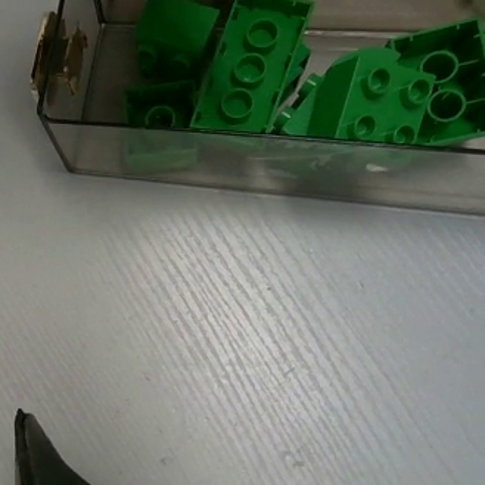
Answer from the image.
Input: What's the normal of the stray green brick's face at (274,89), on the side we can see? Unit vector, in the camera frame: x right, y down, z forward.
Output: (0.13, -0.19, -0.97)
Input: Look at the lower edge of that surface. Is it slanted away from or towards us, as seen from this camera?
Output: towards
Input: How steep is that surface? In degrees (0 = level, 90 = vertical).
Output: 5°
